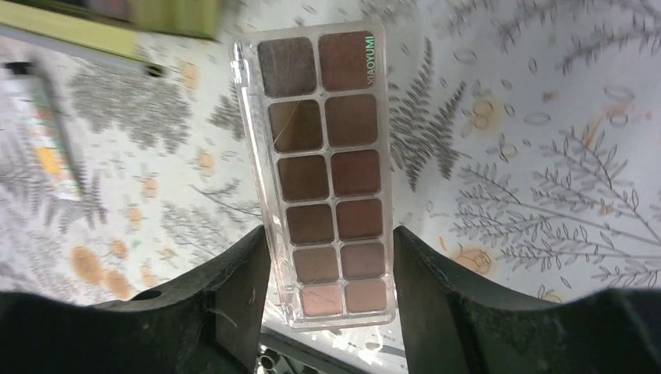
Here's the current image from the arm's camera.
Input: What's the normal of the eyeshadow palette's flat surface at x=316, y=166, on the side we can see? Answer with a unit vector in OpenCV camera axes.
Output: [0.02, 0.37, -0.93]
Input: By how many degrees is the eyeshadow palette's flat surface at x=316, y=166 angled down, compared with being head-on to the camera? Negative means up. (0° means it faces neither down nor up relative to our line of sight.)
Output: 18
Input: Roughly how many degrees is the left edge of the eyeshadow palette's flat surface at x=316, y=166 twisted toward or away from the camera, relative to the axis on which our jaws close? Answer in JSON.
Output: {"direction": "toward", "degrees": 2}
